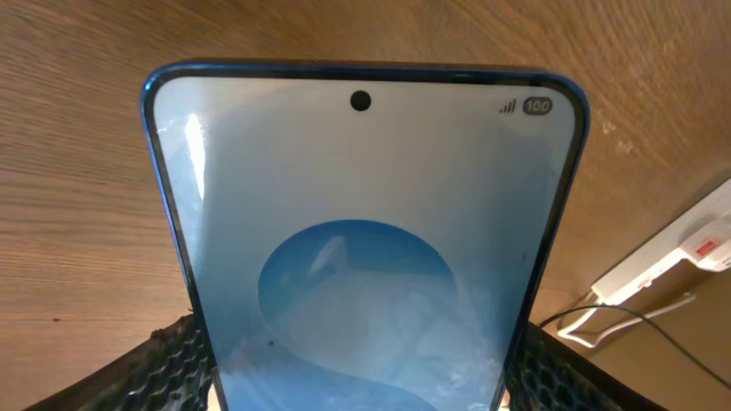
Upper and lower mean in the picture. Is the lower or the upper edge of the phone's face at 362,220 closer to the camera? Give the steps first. Normal (right, down, forward): [-0.02, 0.45, -0.90]
Result: the upper edge
